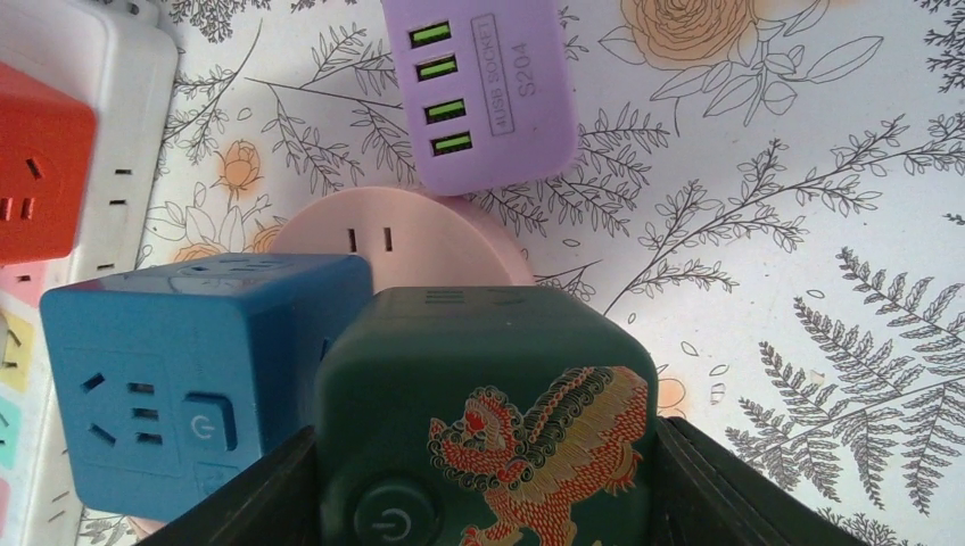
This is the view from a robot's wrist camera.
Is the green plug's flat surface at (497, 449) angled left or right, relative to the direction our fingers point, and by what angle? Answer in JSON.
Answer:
{"direction": "right", "degrees": 7}
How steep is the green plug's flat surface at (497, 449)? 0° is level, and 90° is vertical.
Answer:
19°
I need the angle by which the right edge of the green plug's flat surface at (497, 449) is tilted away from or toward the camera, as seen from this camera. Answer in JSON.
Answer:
{"direction": "away", "degrees": 6}
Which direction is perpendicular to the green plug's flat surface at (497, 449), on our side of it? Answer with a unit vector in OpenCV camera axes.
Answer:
(0.07, 0.06, -1.00)
